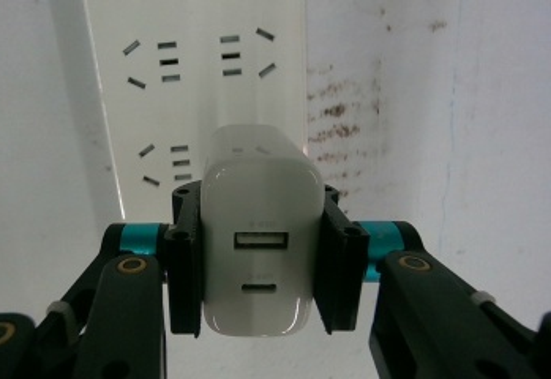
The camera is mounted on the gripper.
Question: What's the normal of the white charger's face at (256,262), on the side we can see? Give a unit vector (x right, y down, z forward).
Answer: x=0.19, y=0.29, z=-0.94

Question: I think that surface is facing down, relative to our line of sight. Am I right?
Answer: Yes.

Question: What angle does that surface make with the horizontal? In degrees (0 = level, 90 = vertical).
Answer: 1 deg.

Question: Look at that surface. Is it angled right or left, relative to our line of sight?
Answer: Right.

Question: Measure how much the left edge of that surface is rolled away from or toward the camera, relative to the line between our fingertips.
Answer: 1 deg toward the camera.

